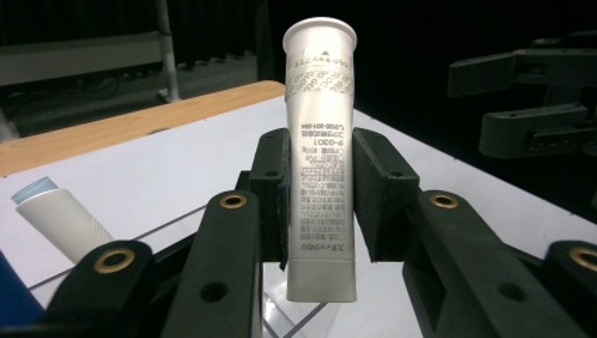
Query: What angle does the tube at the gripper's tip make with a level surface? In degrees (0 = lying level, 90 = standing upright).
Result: 45°.
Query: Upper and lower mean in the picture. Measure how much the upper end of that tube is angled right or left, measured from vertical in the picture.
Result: 1° left.
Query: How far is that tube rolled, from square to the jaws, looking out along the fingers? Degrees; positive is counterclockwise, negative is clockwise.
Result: 1
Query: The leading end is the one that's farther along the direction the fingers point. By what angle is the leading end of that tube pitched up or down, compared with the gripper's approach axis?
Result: 64° up.
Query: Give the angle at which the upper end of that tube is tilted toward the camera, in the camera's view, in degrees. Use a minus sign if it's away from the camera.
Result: -10
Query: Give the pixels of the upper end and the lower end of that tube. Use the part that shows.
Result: column 318, row 17 and column 325, row 302
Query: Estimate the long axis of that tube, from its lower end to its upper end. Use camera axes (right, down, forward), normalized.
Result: [-0.01, -0.99, 0.12]
